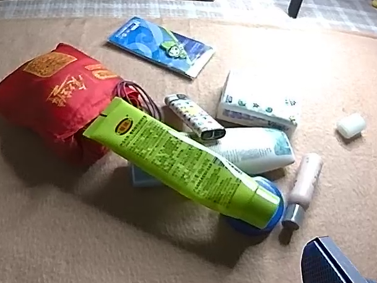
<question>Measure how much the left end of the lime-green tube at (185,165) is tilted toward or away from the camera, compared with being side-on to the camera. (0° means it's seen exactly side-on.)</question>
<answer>Away by 10 degrees.</answer>
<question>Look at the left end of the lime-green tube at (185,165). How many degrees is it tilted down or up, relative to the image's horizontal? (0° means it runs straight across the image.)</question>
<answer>Up by 32 degrees.</answer>
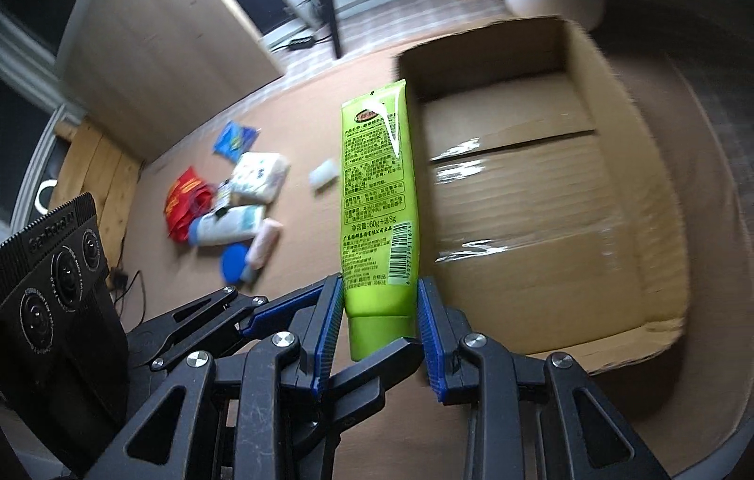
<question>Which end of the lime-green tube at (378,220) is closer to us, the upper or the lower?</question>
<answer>Lower.</answer>
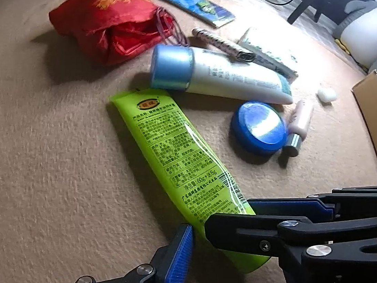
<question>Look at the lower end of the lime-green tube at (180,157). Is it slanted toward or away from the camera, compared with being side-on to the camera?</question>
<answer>Toward.</answer>
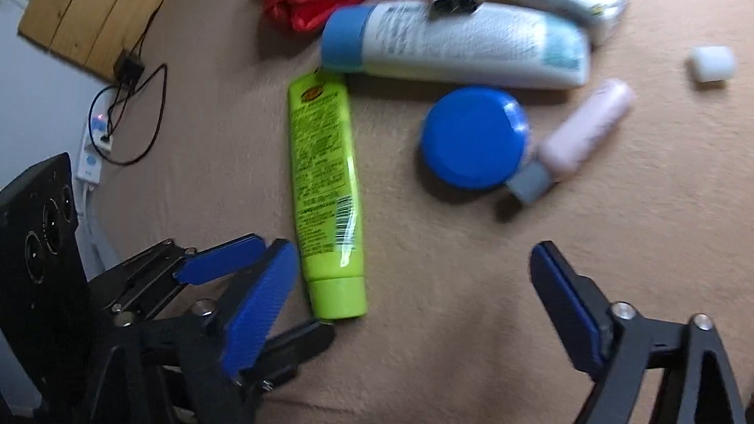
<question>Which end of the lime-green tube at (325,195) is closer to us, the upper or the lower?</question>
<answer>Lower.</answer>
